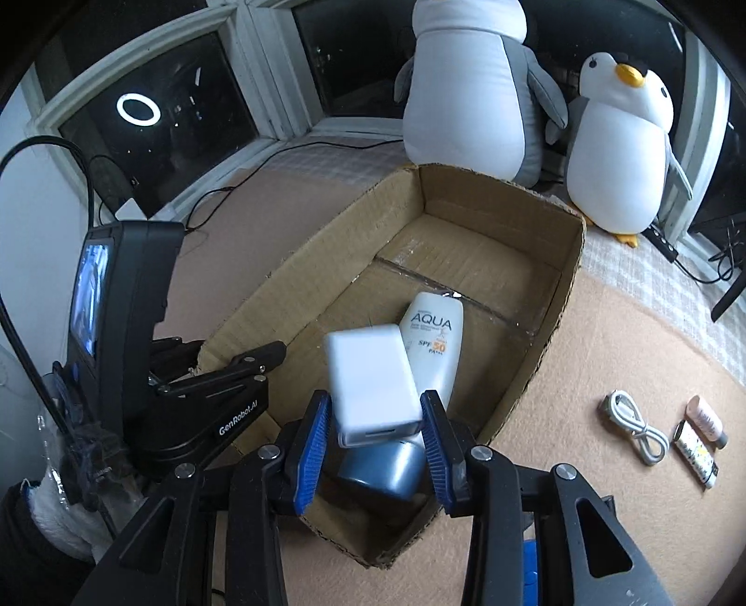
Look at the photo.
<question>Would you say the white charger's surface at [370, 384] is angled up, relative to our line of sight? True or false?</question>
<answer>true</answer>
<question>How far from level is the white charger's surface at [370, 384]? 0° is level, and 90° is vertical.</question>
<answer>16 degrees</answer>
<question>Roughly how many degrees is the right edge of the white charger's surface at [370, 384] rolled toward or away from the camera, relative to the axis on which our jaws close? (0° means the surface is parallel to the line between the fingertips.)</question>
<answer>5 degrees away from the camera</answer>
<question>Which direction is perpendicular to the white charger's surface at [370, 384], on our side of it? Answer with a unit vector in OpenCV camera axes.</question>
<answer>(0.09, -0.61, -0.79)</answer>
